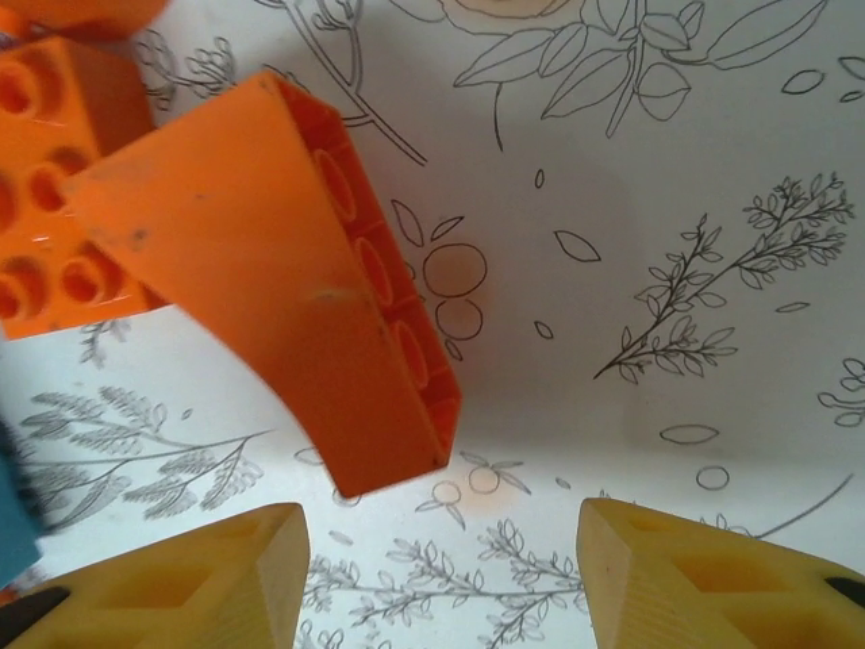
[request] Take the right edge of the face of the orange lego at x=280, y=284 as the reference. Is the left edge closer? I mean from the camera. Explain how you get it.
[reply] Normal (right, down, forward): x=-0.12, y=0.22, z=-0.97
Result: No
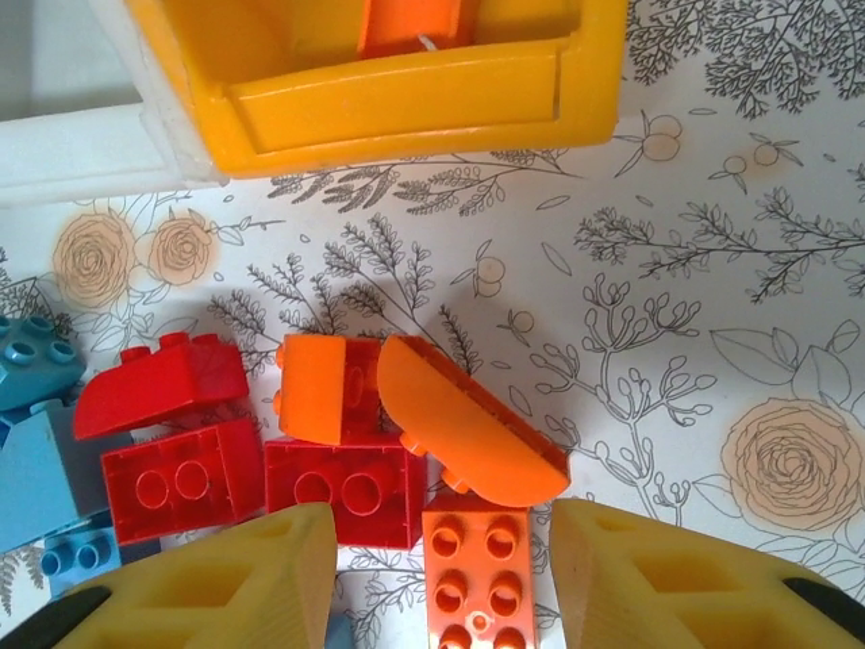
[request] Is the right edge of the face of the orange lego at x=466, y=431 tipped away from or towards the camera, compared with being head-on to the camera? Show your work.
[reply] Normal (right, down, forward): x=-0.24, y=-0.03, z=-0.97
Result: Towards the camera
